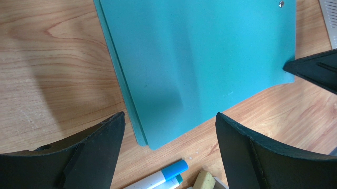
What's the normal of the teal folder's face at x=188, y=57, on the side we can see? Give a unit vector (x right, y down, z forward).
x=0.44, y=0.19, z=-0.88
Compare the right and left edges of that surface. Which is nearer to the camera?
The left edge.
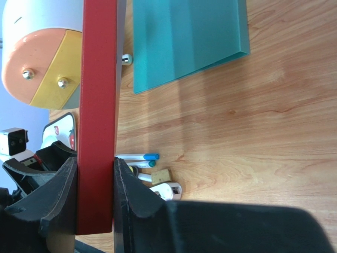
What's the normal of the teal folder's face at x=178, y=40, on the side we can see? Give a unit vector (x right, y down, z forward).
x=-0.71, y=-0.07, z=-0.70
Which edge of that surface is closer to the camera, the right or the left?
The right edge.
